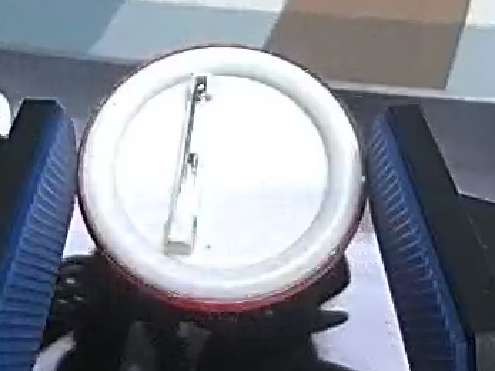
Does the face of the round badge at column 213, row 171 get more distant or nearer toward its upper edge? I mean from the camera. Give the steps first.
Normal (right, down, forward): (-0.07, -0.33, -0.94)
Result: More distant.

